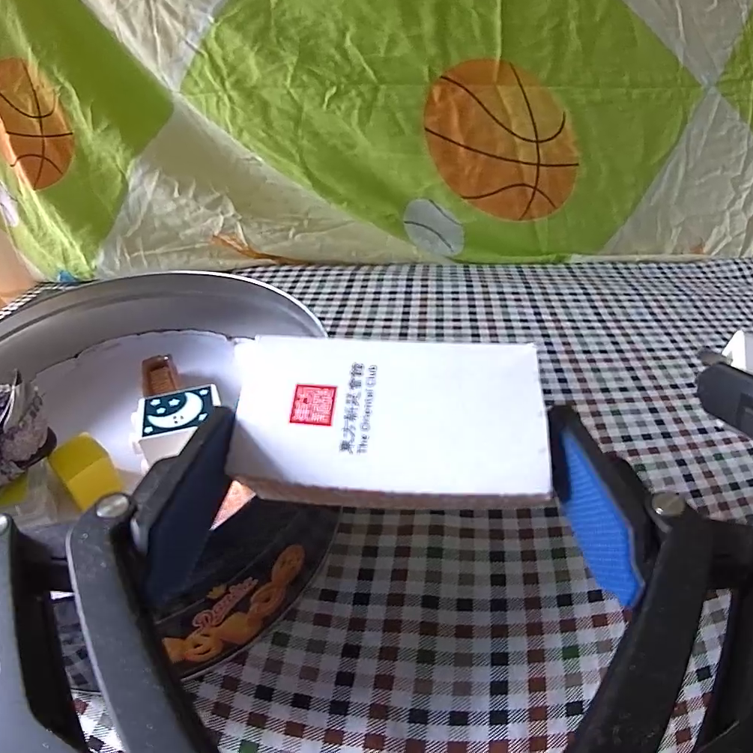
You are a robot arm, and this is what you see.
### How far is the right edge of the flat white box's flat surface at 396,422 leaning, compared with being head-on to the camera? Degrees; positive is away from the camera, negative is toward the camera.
-5

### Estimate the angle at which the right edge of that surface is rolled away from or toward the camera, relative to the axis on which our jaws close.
6° toward

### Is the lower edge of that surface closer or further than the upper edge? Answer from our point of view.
closer

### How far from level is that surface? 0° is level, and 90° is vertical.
27°

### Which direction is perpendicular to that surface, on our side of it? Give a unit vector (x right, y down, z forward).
(-0.11, -0.46, -0.88)

